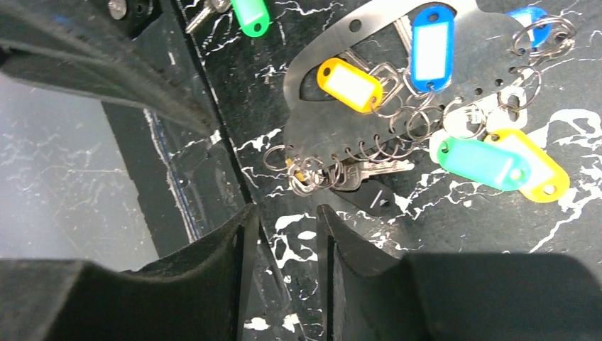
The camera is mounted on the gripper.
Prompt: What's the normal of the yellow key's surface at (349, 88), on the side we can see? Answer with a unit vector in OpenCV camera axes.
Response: x=-0.51, y=0.06, z=-0.86

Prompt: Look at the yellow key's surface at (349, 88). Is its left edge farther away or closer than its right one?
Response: farther away

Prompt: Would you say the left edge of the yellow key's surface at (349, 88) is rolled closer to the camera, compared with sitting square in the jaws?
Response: no

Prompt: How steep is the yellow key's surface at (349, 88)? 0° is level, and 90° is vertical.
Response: 8°

